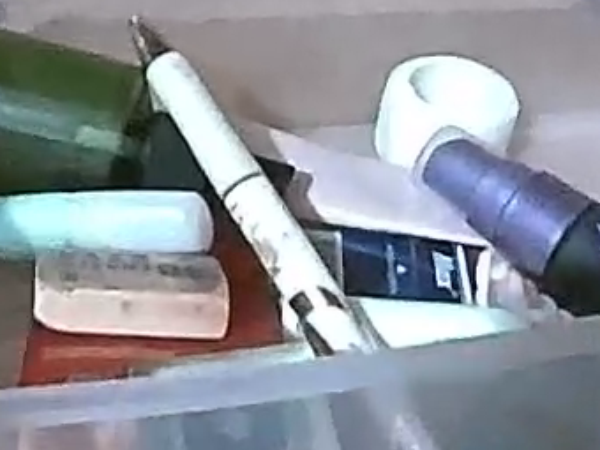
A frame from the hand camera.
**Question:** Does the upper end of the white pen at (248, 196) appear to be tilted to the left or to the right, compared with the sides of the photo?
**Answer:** To the left

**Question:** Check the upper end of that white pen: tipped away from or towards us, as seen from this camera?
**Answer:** Away from us

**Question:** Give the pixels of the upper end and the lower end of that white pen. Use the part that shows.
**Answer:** (141, 27) and (355, 363)

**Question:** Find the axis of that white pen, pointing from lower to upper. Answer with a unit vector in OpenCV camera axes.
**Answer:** [-0.52, -0.80, 0.29]

